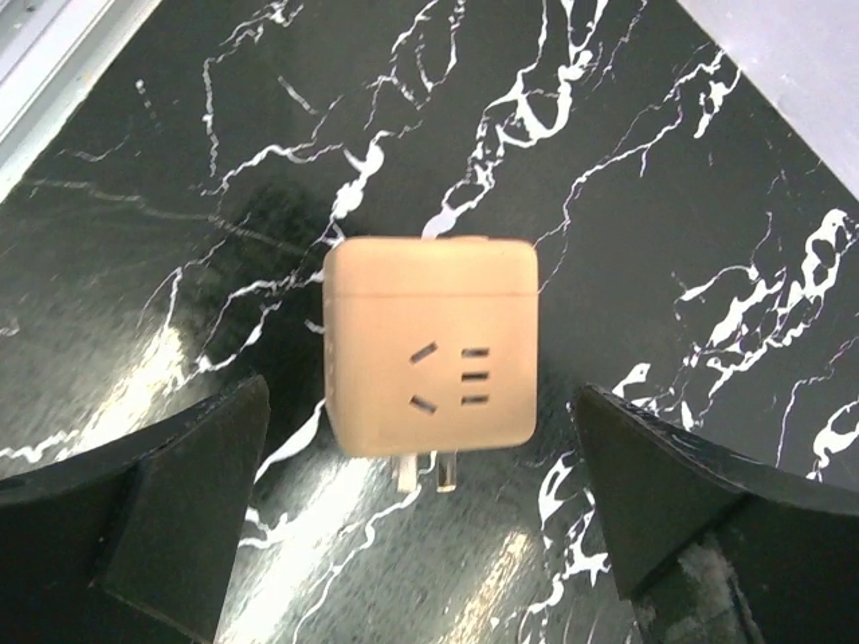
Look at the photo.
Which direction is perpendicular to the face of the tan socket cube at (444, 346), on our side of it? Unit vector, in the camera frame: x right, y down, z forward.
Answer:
[0.25, 0.07, -0.97]
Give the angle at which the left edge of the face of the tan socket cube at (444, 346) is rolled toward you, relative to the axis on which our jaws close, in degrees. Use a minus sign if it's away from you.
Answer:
14
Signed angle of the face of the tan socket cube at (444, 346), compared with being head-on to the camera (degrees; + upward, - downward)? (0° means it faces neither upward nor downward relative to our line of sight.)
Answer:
-7
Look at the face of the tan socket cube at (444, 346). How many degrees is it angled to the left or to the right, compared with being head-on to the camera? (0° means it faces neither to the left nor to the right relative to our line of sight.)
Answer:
To the right by 16 deg
